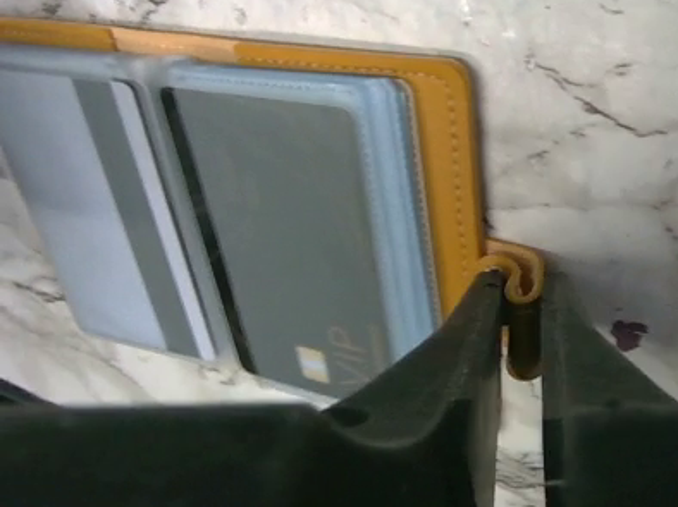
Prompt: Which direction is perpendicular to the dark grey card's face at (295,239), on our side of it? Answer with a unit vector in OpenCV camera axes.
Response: (-0.57, 0.49, -0.66)

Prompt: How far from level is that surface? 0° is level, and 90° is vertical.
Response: 2 degrees

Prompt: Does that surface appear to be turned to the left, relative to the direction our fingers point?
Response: Yep

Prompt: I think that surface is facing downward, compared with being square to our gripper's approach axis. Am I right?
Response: Nope

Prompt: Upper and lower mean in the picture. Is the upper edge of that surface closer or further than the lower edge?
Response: Closer

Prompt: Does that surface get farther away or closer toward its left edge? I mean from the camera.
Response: Farther away

